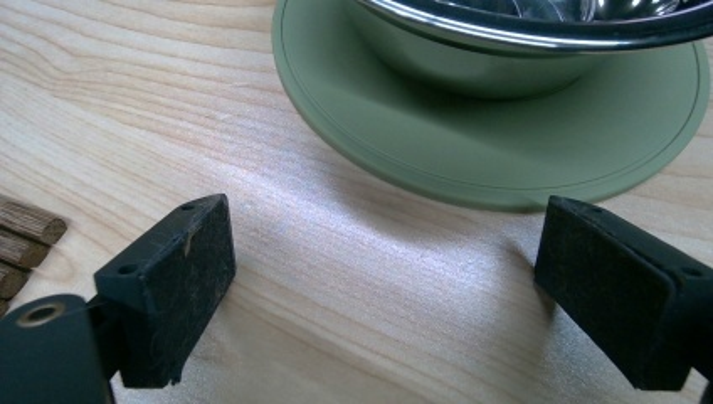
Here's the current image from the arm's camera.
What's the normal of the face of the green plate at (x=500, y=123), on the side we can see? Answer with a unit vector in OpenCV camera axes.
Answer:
(0.00, -0.43, -0.90)
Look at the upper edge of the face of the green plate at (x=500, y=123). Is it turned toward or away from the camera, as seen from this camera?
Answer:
Away.
